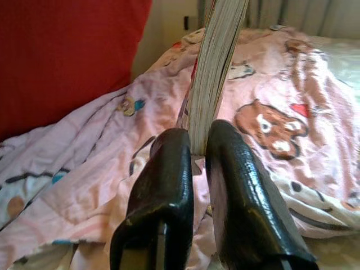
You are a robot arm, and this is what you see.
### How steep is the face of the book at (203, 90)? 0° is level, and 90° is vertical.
57°

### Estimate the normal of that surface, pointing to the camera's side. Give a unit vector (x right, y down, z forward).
[0.01, 0.15, -0.99]

